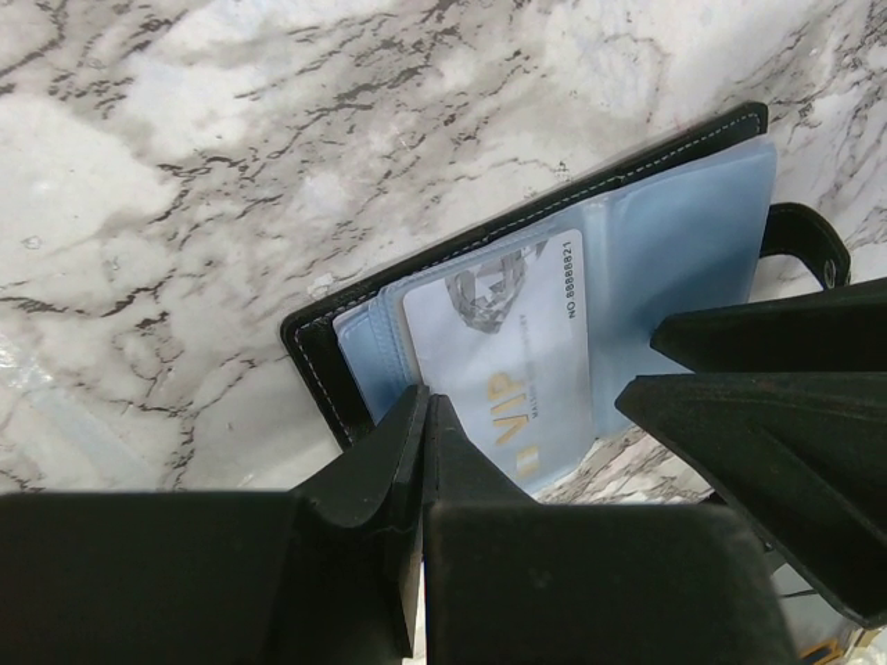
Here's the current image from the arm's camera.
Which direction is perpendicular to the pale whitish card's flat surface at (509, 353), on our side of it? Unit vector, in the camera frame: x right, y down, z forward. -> [0.44, 0.42, -0.79]
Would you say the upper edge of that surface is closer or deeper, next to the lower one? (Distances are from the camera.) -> Closer
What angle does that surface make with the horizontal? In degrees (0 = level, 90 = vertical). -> 2 deg
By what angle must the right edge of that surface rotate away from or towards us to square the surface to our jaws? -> Turn it towards us by 26 deg
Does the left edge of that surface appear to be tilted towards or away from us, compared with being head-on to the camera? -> Towards us
